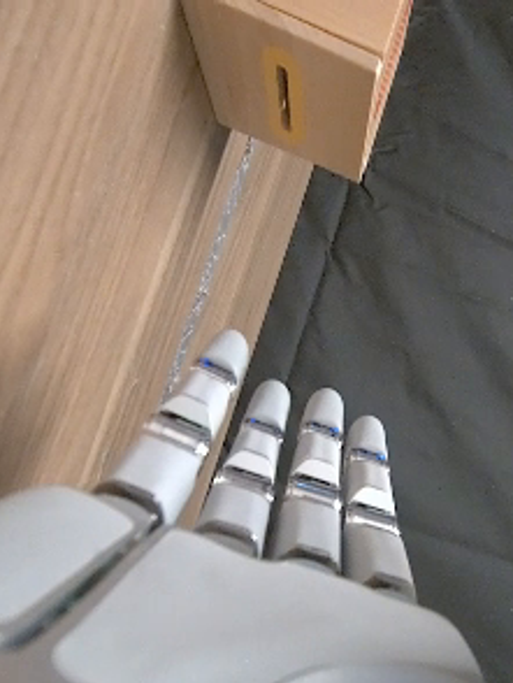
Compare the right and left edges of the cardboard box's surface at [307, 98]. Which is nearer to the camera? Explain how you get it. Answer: Normal (right, down, forward): (-0.35, 0.92, -0.19)
Result: the right edge
